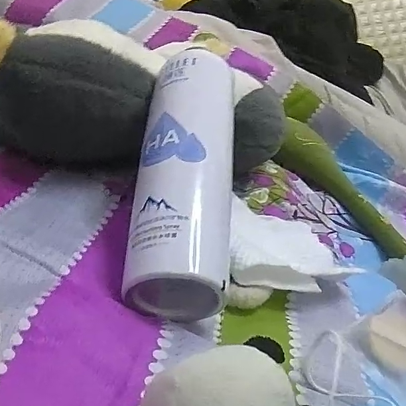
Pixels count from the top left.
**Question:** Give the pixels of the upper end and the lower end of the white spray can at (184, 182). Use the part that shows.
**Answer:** (204, 47) and (169, 320)

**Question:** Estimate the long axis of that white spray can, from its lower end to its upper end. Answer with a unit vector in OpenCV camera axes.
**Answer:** [0.07, -0.79, 0.61]

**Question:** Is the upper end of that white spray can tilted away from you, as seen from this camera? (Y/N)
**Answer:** Y

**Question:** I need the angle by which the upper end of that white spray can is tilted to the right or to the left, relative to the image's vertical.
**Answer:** Right by 7°

